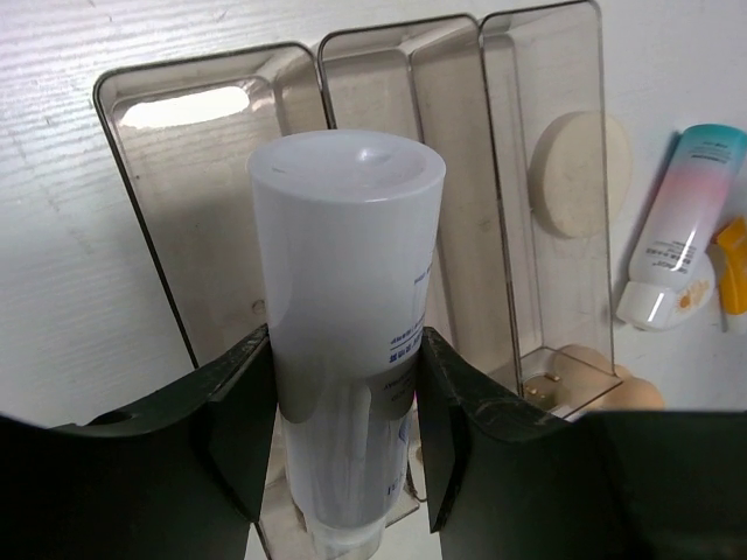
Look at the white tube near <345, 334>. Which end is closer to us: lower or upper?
upper
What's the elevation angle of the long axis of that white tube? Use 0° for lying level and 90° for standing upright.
15 deg
